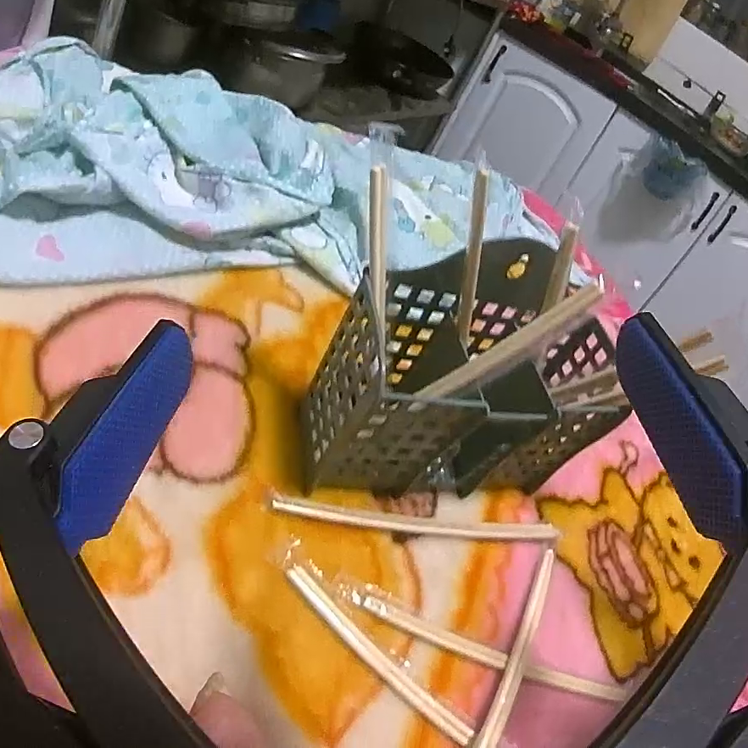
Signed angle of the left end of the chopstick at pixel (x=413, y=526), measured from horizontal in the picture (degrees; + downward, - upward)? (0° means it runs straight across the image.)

-6

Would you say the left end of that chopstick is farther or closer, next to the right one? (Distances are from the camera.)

closer

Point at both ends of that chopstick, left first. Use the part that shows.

(x=270, y=501) and (x=558, y=533)

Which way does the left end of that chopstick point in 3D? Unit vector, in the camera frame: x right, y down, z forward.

(-0.91, -0.24, -0.33)

